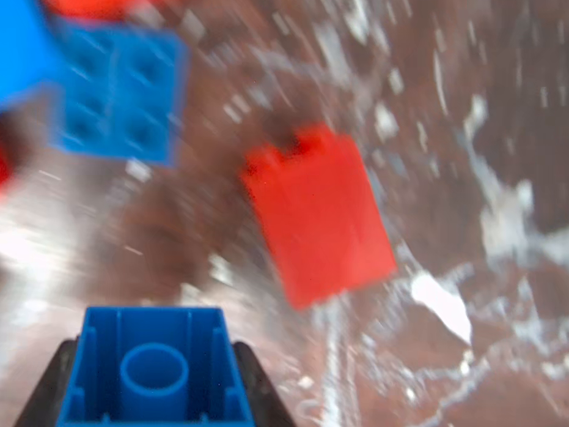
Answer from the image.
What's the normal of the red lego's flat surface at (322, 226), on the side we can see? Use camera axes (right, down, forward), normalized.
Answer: x=0.29, y=0.30, z=-0.91
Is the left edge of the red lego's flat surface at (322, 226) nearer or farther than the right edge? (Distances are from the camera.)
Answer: nearer
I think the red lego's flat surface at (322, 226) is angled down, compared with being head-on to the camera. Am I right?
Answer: yep
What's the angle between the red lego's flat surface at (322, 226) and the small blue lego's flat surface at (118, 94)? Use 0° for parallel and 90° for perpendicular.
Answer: 2°
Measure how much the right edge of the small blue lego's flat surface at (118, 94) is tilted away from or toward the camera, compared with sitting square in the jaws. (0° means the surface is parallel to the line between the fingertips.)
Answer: 0°
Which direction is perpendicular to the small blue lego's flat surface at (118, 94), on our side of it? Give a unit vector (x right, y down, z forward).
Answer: x=0.31, y=0.29, z=-0.91
